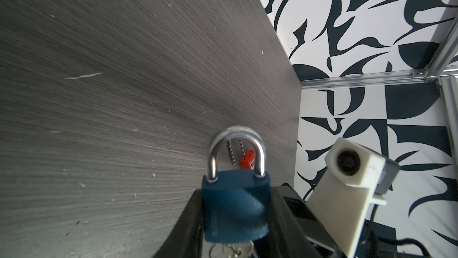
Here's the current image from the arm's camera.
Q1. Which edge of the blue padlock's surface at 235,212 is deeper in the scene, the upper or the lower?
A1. lower

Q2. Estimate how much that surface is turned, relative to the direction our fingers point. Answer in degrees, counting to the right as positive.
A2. 4

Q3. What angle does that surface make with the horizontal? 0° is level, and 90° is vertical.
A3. 50 degrees

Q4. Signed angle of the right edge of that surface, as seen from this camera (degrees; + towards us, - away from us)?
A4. -7

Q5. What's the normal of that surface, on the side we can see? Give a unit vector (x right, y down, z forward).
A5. x=0.05, y=0.28, z=-0.96

